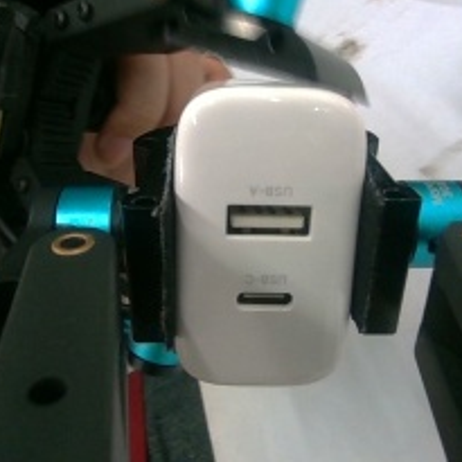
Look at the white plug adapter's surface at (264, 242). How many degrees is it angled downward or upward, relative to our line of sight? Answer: 18° downward
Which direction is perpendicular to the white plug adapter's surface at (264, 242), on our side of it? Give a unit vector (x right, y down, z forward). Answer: (0.03, 0.29, -0.96)
